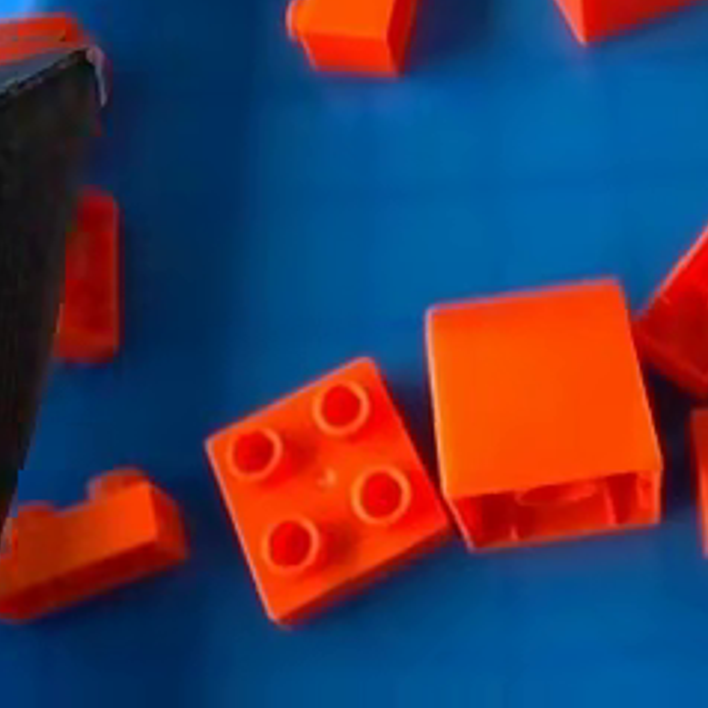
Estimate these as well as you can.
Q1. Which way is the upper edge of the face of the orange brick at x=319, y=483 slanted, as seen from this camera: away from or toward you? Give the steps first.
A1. Normal (right, down, forward): [-0.13, -0.36, -0.93]
Result: Away from me.

